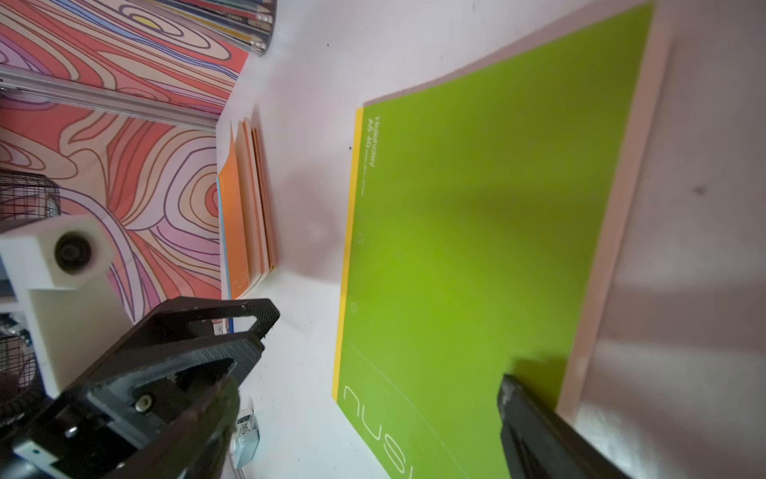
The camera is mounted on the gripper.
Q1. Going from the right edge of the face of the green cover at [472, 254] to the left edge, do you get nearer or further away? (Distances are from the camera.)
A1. Further away

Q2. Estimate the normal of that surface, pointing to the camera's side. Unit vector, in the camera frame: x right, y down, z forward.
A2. (-0.75, 0.04, -0.66)

